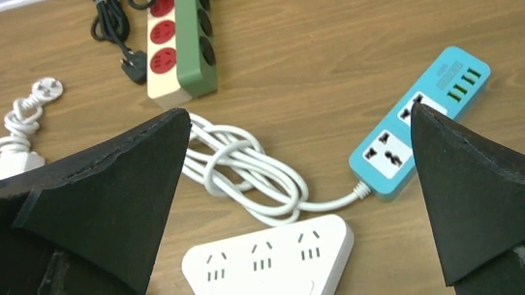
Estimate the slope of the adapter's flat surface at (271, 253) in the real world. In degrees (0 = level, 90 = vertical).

11 degrees

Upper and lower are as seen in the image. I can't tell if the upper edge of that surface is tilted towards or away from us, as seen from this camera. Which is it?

away from us

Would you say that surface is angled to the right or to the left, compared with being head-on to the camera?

to the left

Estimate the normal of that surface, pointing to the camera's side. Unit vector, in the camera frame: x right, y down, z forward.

x=-0.37, y=-0.49, z=-0.79

